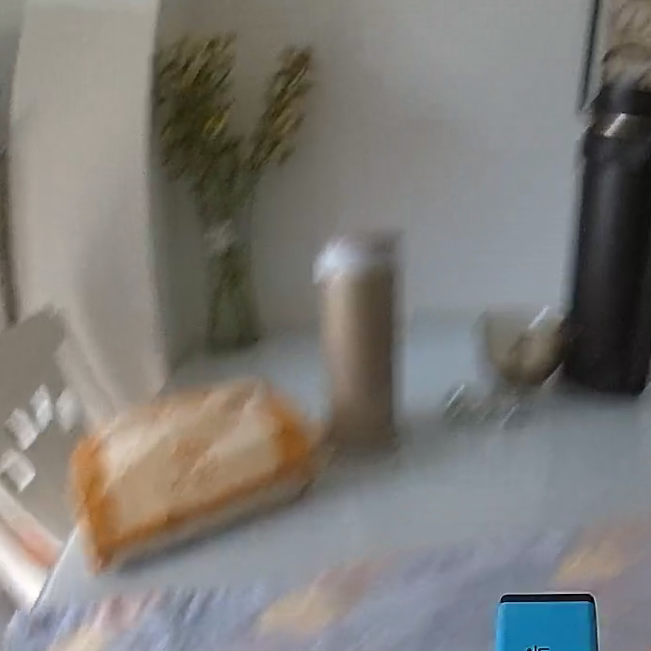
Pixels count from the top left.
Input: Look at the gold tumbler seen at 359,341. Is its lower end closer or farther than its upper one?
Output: Farther.
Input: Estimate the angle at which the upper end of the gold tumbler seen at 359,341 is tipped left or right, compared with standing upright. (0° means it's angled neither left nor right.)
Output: 1° left.
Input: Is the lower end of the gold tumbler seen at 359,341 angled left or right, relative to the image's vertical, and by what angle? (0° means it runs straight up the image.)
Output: 3° right.
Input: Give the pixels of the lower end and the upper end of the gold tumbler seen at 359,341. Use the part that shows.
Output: 366,450 and 356,233
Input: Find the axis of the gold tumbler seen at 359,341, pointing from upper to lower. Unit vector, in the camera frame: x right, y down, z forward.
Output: (0.09, 0.98, 0.19)
